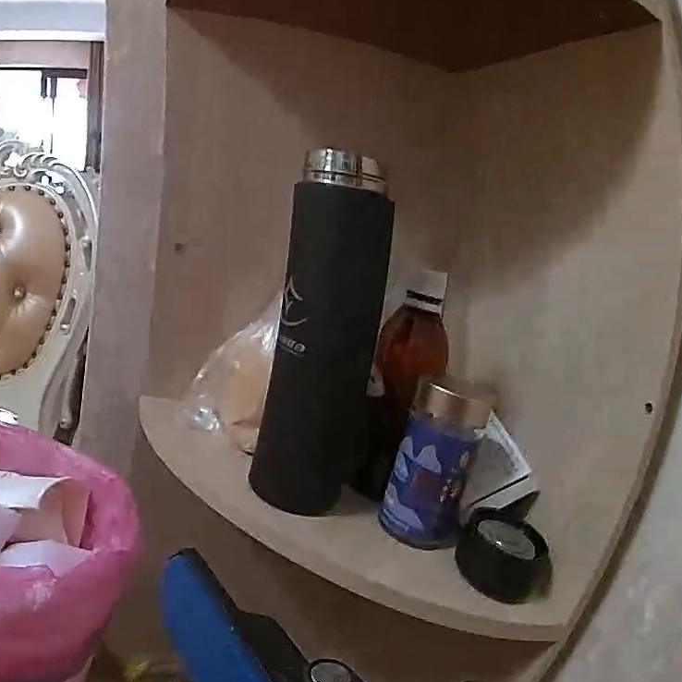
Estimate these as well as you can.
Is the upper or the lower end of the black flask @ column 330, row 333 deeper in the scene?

Lower

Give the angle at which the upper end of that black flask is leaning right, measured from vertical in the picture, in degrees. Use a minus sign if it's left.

7

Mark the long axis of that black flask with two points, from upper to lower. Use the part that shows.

column 339, row 148 and column 297, row 515

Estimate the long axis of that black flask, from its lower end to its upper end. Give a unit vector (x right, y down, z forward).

(0.15, -0.97, -0.17)

